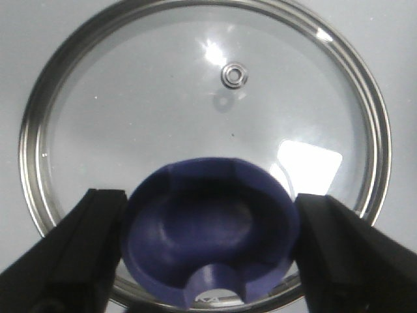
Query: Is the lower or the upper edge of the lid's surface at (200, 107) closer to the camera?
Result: upper
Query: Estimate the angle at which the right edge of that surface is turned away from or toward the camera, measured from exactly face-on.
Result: 0 deg
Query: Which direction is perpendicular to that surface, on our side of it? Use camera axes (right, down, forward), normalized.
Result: (0.03, 0.36, -0.93)
